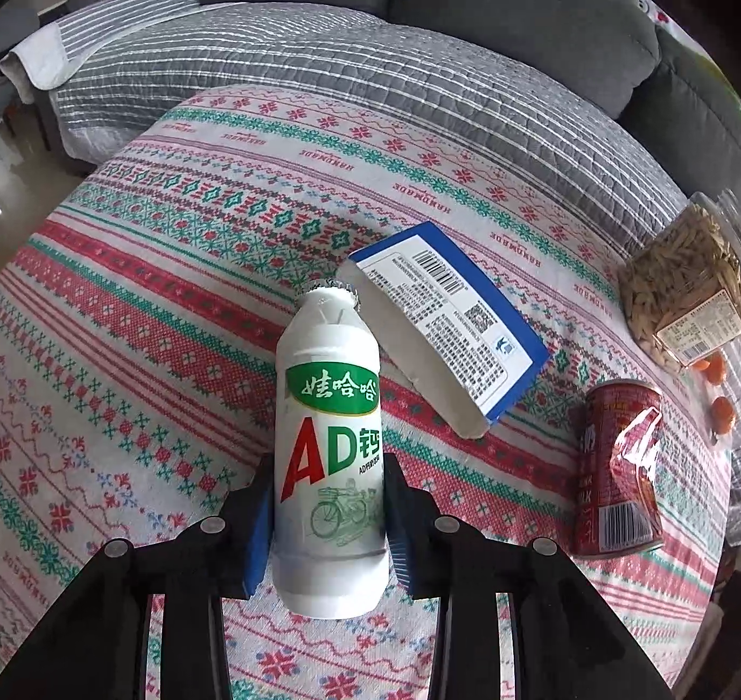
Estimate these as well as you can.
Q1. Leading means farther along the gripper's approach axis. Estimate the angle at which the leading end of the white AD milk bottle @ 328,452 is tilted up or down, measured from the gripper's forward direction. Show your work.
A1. Ends: upper 324,282; lower 333,619
Axis, lower to upper (right, down, forward): (-0.07, -0.92, 0.39)
Fingers: (-0.12, -0.17, 0.98)
Result: 57° up.

